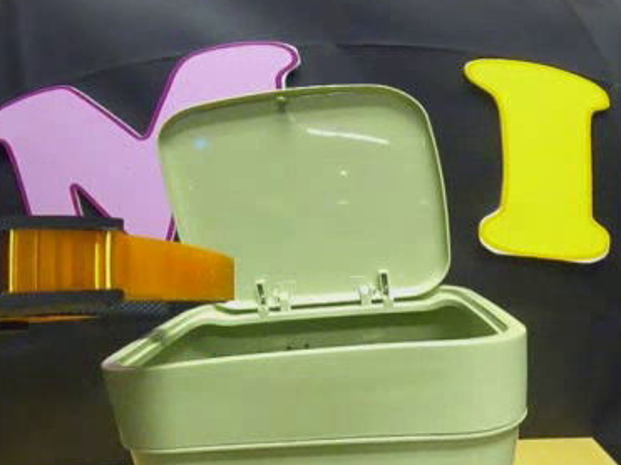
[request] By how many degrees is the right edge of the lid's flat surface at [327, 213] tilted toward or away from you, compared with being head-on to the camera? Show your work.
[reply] Normal (right, down, forward): [-0.10, 0.03, -0.99]
Result: 4 deg toward me
